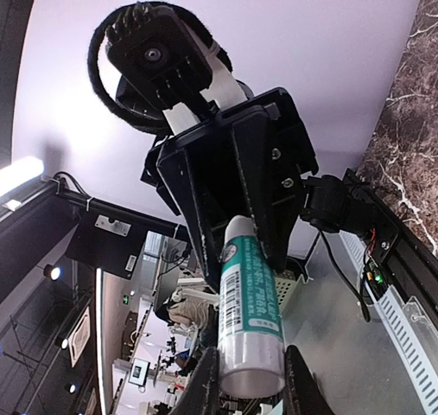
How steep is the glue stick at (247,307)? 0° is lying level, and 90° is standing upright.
7 degrees.

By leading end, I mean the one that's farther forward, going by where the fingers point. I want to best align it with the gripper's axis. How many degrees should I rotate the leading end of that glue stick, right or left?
Turn it 4 degrees right.

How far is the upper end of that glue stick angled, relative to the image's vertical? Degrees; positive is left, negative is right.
5

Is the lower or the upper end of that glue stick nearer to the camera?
The lower end.

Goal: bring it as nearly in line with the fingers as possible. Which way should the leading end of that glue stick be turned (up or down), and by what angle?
Turn it 9 degrees down.

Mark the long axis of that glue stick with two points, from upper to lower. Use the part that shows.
(240,216) and (255,398)

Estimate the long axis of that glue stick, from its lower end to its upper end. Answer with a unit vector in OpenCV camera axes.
(0.02, -0.56, 0.83)

